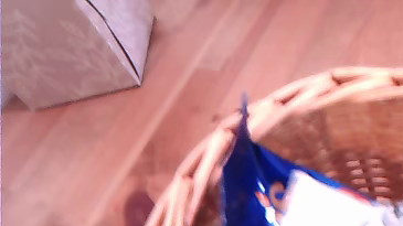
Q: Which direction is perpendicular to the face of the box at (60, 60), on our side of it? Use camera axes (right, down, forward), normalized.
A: (-0.12, 0.71, -0.69)
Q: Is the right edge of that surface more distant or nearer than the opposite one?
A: Nearer.
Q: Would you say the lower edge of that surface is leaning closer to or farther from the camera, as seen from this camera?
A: Farther from the camera.
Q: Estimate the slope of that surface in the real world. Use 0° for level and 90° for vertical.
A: 90 deg.
